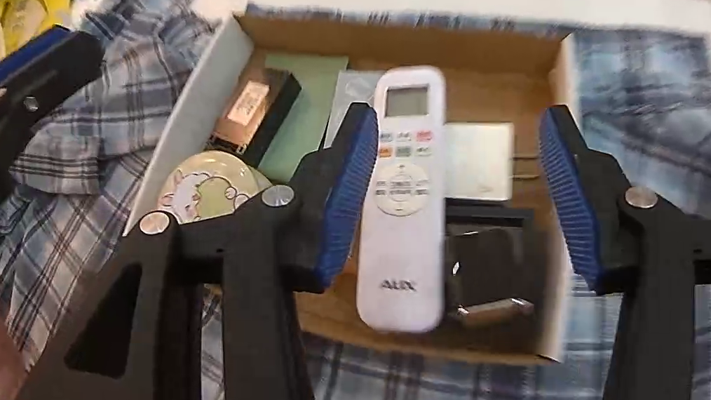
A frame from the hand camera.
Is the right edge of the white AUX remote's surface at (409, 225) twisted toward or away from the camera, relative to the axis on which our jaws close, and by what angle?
7° toward
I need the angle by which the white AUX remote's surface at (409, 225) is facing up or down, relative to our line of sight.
13° up
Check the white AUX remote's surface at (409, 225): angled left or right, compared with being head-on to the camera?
left
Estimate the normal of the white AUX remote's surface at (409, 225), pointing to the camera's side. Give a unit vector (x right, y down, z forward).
(-0.31, -0.29, -0.91)
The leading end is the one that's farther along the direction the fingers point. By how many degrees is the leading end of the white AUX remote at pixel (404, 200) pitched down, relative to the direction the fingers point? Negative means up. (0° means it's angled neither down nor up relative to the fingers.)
-33
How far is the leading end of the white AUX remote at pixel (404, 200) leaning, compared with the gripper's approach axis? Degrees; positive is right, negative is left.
1
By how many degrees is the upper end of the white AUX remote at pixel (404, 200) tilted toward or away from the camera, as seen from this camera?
18° away
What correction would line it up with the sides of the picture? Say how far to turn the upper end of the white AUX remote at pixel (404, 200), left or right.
turn it 4° left
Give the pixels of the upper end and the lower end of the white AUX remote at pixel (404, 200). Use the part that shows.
(414, 66) and (397, 332)
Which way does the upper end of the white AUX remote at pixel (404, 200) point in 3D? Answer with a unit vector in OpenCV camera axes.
(0.12, -0.96, 0.26)
